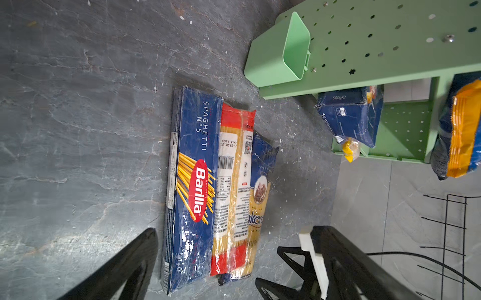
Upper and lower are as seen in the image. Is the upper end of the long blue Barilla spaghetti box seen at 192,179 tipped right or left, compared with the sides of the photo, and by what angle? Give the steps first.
Ends: upper 200,89; lower 182,292
Result: 5° right.
